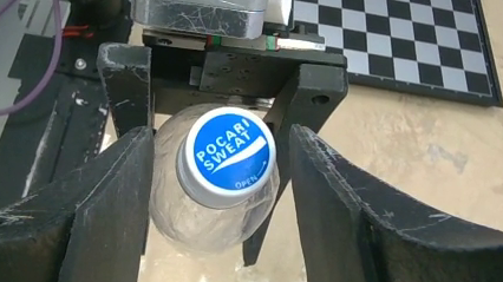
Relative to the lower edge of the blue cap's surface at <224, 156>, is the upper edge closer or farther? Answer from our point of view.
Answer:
farther
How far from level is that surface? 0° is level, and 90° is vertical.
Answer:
10 deg
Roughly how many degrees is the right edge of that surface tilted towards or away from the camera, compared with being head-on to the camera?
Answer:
away by 5 deg
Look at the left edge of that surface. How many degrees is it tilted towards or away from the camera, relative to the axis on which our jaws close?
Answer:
towards by 5 deg
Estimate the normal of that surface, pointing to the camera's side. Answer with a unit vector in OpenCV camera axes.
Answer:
(0.14, -0.21, -0.97)
